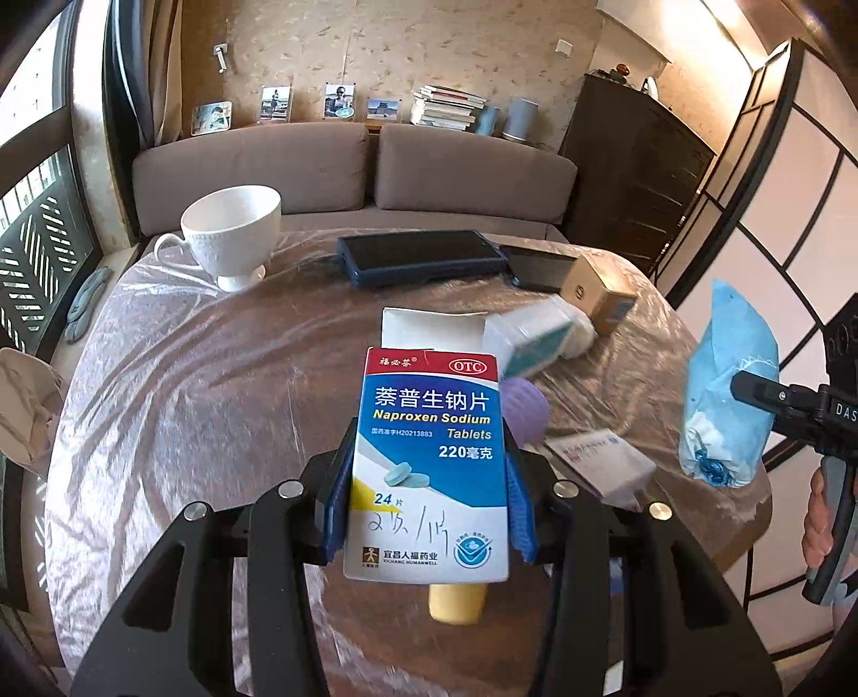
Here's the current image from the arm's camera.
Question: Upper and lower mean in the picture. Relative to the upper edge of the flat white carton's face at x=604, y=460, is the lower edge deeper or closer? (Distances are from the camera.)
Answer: Closer.

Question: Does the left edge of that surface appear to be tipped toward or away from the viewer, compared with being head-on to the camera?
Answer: Toward the viewer.

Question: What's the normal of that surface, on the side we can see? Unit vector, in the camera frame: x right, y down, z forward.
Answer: (0.23, -0.91, -0.34)

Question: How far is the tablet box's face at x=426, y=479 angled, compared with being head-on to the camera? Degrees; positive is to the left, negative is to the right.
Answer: -4

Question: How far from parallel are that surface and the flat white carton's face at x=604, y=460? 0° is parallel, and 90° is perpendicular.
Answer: 34°.

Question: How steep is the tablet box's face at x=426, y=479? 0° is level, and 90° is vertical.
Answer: 8°.

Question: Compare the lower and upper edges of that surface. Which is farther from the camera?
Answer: The upper edge.

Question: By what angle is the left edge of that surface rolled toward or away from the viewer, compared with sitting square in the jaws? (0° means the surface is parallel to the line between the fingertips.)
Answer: 3° toward the viewer.

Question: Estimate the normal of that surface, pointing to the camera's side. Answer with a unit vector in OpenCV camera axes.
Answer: (0.07, -0.59, -0.81)

